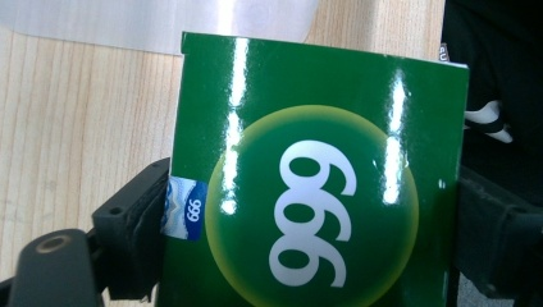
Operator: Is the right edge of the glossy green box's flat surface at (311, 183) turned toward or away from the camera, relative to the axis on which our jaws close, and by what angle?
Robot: 1° toward
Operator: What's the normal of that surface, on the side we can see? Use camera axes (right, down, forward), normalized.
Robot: x=-0.02, y=0.02, z=-1.00
